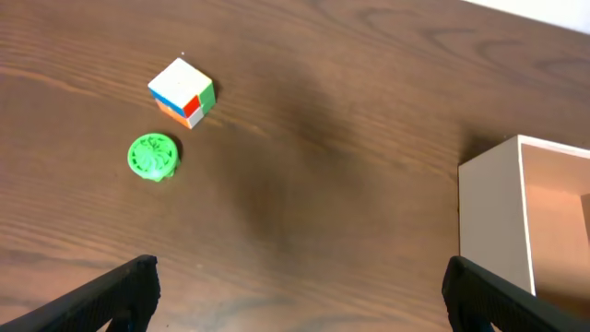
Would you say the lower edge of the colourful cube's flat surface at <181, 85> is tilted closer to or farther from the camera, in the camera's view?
closer
